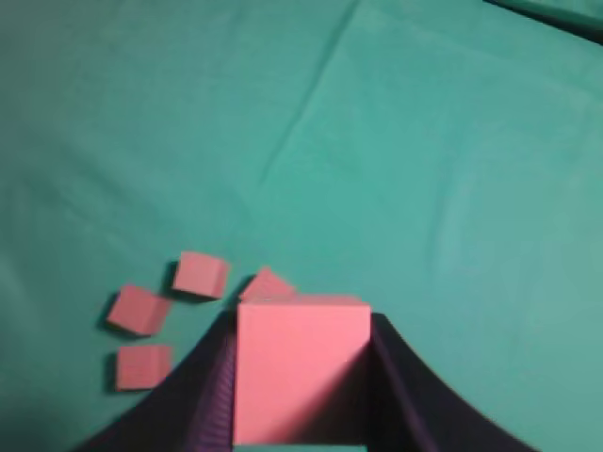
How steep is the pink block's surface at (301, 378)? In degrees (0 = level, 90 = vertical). 14 degrees
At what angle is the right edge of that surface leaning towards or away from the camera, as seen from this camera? away by 2 degrees
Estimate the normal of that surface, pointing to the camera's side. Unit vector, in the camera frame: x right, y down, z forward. x=0.02, y=-0.04, z=-1.00
